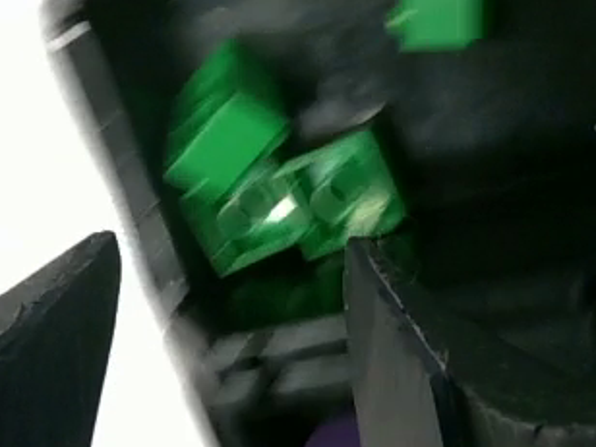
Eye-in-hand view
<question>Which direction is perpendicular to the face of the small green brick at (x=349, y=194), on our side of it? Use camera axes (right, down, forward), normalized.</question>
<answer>[-0.20, 0.24, -0.95]</answer>
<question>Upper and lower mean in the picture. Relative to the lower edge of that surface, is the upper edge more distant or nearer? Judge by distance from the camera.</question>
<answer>nearer</answer>
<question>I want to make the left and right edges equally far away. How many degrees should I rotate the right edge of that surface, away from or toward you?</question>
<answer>turn it 8 degrees away from me</answer>
